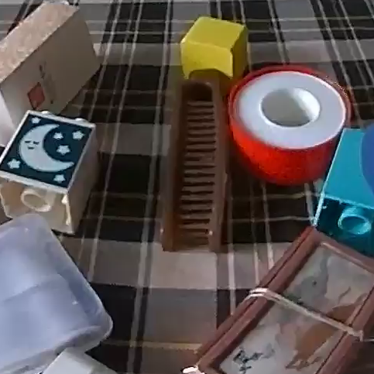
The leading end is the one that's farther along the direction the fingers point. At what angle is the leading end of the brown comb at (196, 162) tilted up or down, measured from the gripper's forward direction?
Up by 13°

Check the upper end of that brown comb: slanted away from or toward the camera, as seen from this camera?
Away

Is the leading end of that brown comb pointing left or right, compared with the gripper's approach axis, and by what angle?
Right by 7°

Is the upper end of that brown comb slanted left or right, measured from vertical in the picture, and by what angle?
Right by 4°

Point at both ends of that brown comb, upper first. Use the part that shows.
(202, 71) and (189, 252)

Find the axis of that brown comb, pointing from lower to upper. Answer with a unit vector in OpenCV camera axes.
[0.07, -0.79, 0.61]

